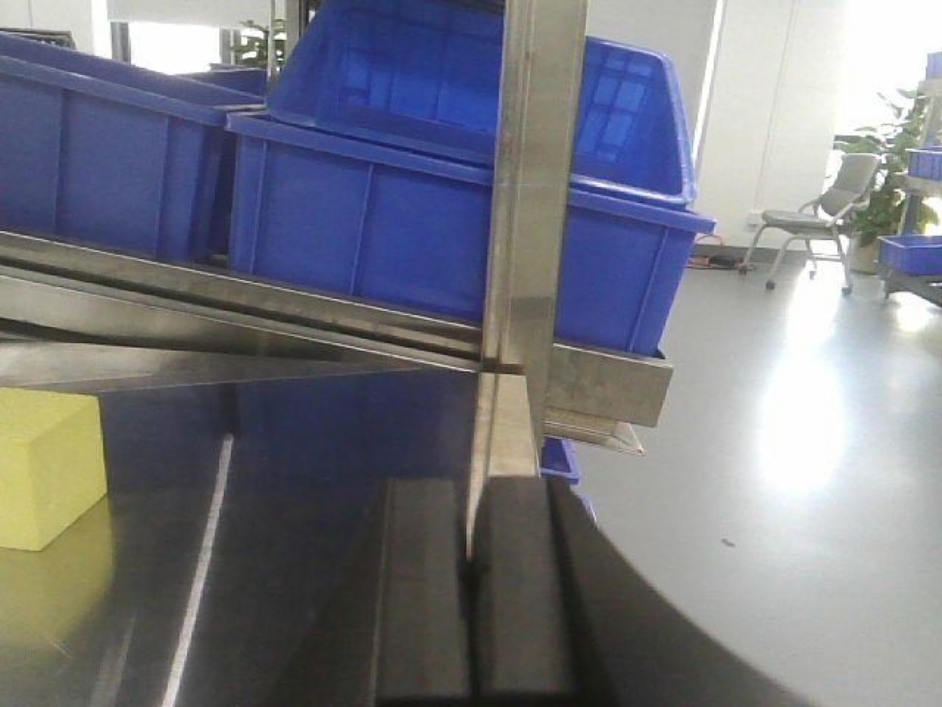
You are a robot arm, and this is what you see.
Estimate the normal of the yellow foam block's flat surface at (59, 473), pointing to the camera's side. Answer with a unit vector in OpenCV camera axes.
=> (0.99, 0.06, -0.12)
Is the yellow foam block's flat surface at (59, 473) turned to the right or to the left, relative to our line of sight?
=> Right
